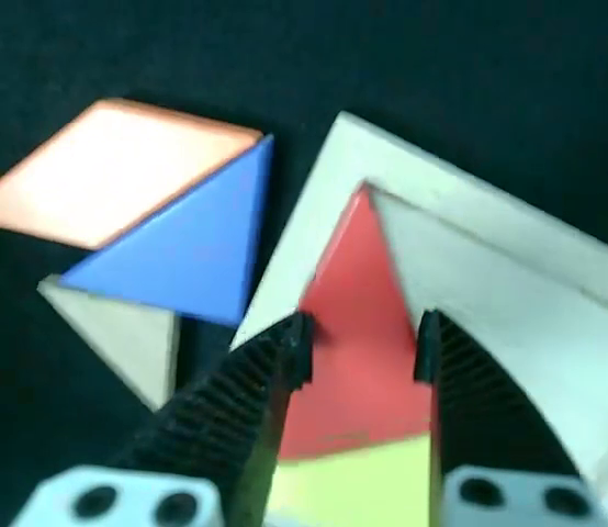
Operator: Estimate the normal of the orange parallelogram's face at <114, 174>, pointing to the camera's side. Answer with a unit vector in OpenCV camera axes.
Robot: x=-0.12, y=0.44, z=-0.89
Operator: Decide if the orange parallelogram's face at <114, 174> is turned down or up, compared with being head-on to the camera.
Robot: down
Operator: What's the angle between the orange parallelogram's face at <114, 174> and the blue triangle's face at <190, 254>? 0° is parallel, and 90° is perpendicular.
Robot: 1 deg
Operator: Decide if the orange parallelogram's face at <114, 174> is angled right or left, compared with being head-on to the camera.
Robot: left
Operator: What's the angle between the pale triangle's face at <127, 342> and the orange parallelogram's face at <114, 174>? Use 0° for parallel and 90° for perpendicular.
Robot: 3 deg
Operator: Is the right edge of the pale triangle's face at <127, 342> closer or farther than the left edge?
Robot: closer
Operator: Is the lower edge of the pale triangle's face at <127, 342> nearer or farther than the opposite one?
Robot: farther
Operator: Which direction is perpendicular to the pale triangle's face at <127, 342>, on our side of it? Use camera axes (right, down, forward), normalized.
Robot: x=-0.13, y=0.40, z=-0.91
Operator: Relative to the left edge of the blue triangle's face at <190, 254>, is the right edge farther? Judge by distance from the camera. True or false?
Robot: false
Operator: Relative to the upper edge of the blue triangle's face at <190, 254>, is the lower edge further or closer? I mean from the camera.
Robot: further
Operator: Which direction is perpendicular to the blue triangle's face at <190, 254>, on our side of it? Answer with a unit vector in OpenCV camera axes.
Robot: x=-0.12, y=0.43, z=-0.90
